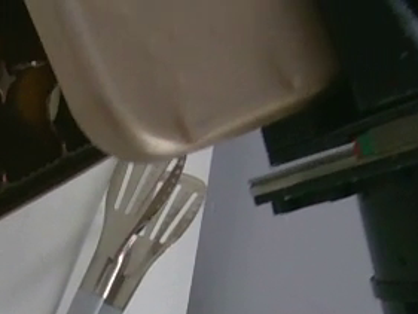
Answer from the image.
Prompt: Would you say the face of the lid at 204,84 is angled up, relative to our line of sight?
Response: yes

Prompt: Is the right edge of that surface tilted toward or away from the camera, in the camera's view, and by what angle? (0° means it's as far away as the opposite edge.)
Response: away from the camera by 45°

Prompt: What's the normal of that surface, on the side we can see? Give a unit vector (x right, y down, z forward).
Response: x=0.69, y=-0.15, z=-0.70

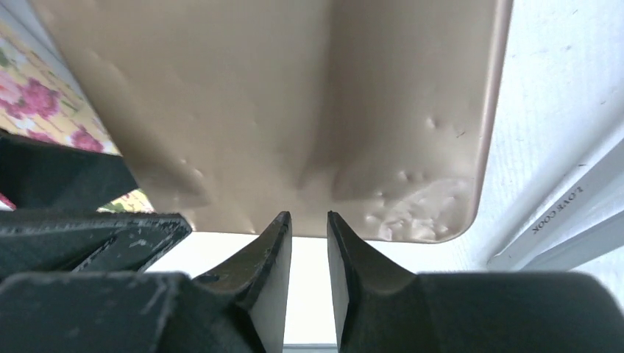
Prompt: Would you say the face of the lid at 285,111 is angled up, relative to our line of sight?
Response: no

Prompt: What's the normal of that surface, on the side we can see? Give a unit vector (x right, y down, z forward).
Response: x=-0.25, y=0.55, z=-0.80

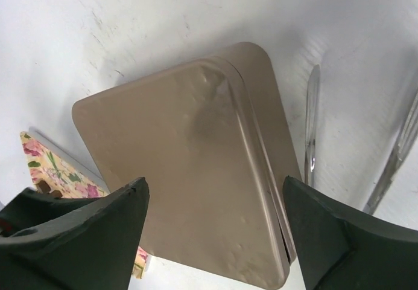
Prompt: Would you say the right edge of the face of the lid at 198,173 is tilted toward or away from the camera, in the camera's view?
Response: toward the camera

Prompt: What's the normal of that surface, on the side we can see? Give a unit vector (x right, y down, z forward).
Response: x=-0.52, y=0.43, z=-0.74

